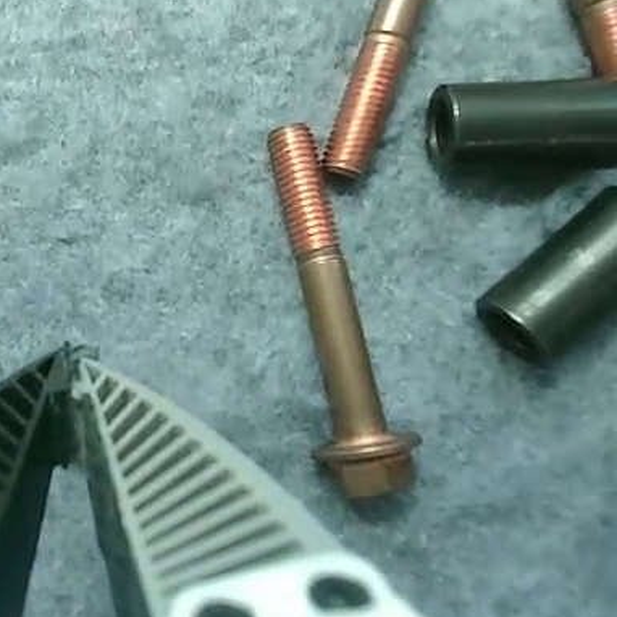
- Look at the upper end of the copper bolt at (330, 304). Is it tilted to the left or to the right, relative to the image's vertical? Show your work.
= Ends: upper (289, 125); lower (375, 496)
Result: To the left.
